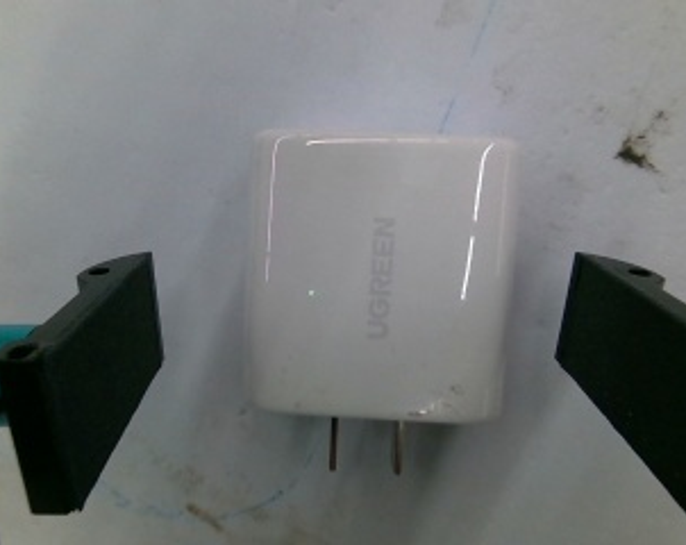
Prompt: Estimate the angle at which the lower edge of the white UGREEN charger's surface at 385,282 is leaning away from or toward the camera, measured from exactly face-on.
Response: 4 degrees away.

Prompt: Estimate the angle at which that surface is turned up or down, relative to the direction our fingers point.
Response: 15 degrees up.

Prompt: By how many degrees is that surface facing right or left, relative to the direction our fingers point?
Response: 4 degrees left.

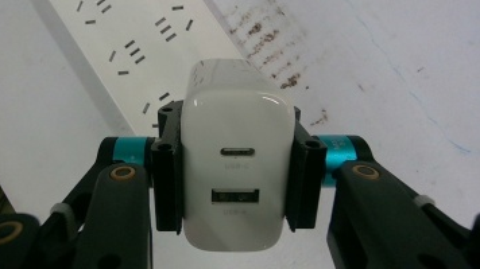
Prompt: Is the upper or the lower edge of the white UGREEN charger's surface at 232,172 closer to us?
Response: Upper.

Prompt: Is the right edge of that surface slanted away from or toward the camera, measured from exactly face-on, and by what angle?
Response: 6 degrees away.

